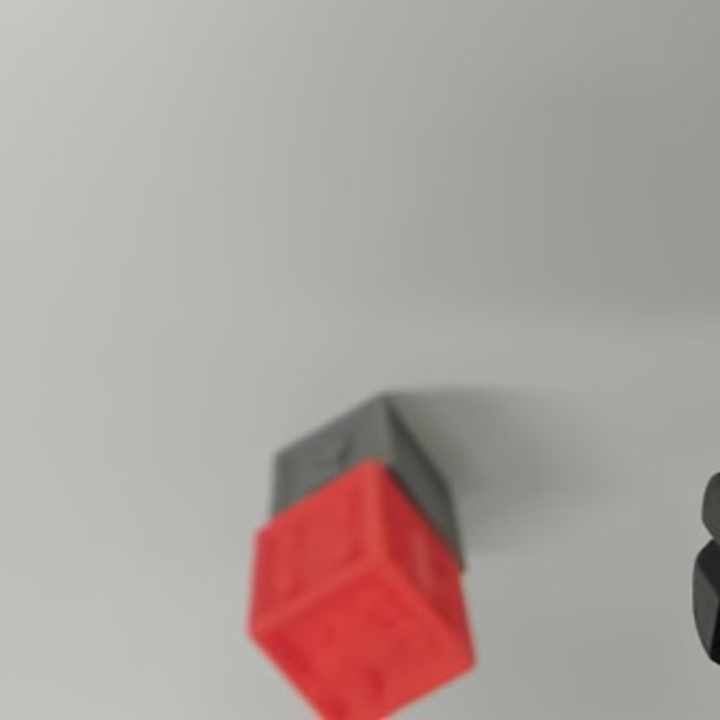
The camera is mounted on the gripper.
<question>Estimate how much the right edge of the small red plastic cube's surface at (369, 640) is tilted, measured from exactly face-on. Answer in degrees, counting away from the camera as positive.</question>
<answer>1</answer>
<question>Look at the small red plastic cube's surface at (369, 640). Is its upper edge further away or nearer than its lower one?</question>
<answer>Nearer</answer>
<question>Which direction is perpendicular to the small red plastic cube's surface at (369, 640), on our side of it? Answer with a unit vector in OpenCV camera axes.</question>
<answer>[0.01, 0.41, -0.91]</answer>
